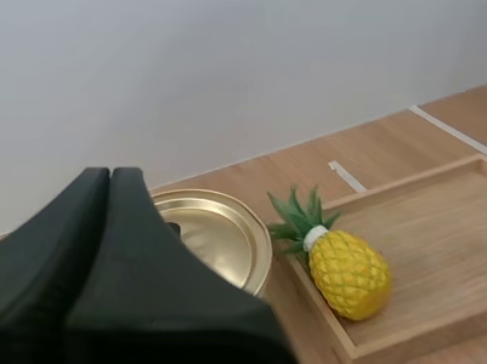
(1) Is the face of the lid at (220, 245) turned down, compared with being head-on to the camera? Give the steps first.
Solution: Normal (right, down, forward): (0.01, -0.84, -0.54)
Result: no
